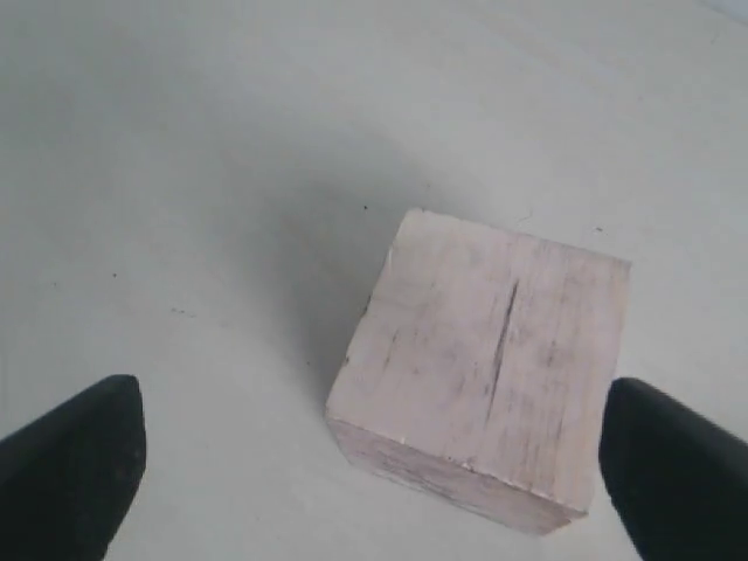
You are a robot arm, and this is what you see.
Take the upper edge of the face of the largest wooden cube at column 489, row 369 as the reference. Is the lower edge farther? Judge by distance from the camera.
Nope
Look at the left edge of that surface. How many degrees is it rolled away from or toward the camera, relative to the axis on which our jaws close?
Away from the camera by 6°
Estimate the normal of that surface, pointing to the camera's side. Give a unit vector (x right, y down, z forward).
(-0.07, -0.43, -0.90)
